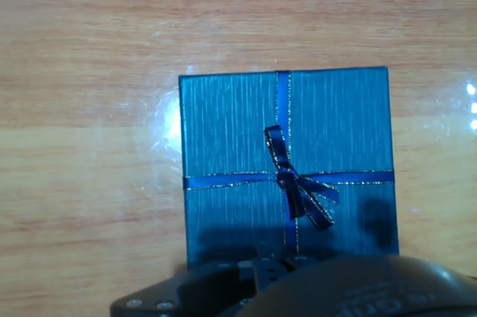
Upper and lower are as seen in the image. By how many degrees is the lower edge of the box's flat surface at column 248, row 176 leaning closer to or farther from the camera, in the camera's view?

0 degrees

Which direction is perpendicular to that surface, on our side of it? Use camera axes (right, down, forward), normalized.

[0.11, -0.05, -0.99]

